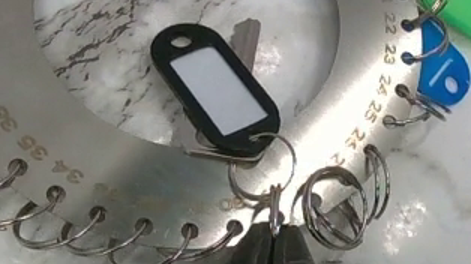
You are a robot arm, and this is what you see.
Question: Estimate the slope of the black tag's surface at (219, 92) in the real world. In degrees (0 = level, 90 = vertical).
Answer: 10 deg

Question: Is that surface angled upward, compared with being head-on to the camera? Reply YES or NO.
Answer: YES

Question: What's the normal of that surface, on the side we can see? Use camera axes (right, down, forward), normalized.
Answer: x=0.09, y=-0.39, z=-0.92

